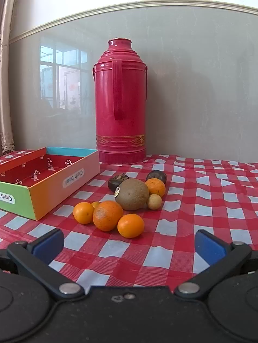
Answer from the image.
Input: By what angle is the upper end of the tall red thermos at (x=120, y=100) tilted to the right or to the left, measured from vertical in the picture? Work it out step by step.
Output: Ends: upper (x=118, y=37); lower (x=123, y=164)
Result: Left by 2 degrees
